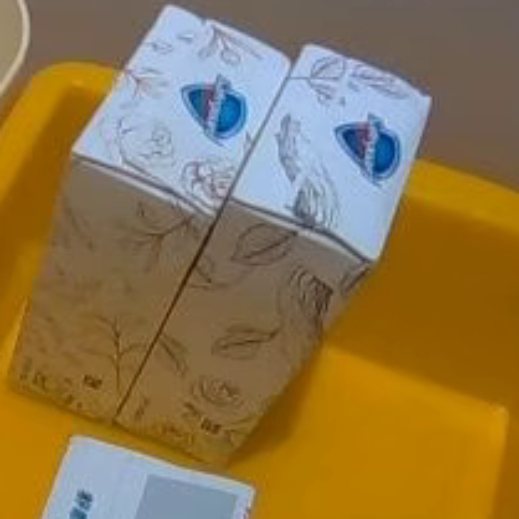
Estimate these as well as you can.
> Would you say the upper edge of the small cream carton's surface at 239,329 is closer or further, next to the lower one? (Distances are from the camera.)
Closer
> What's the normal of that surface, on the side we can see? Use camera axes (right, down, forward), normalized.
x=-0.25, y=0.65, z=-0.71
